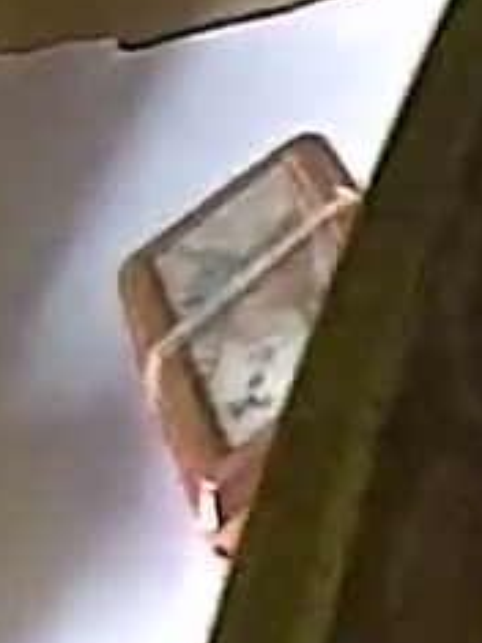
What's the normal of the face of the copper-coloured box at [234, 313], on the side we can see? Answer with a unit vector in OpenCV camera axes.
[-0.53, -0.71, -0.47]

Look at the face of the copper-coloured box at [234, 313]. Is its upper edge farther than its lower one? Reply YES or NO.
YES

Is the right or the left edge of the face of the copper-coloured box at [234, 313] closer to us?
right

